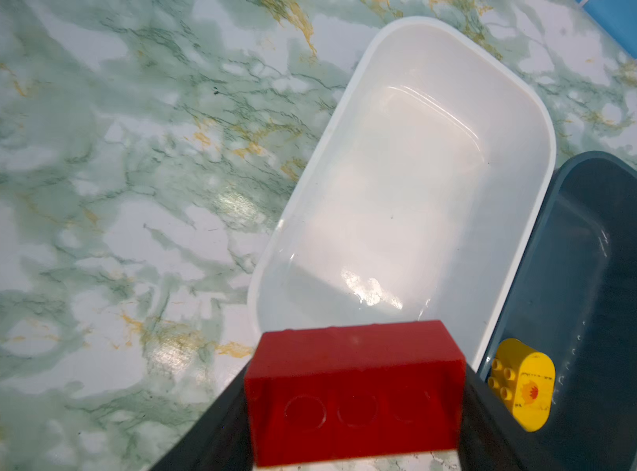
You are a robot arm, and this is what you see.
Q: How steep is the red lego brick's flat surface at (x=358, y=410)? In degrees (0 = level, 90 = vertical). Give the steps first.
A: Normal (right, down, forward): [-0.07, 0.13, -0.99]
Up: [0.05, 0.02, -1.00]
Result: 9 deg
